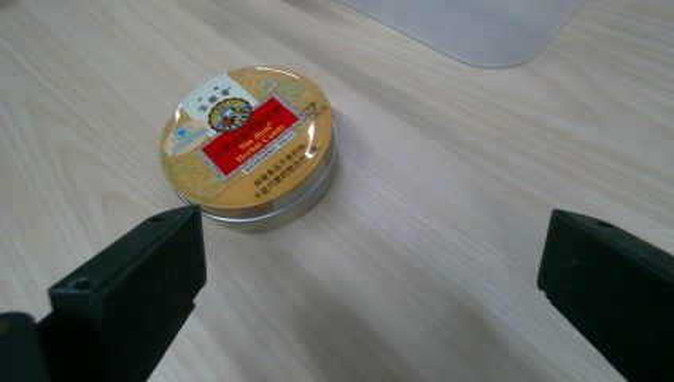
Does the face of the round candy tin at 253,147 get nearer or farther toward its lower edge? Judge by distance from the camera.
Nearer.
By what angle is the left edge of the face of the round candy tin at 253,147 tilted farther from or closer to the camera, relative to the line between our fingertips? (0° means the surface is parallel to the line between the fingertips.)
5° farther.
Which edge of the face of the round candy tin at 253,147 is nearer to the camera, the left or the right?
Right.
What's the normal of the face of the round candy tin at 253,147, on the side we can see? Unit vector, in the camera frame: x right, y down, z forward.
(-0.08, -0.46, -0.88)
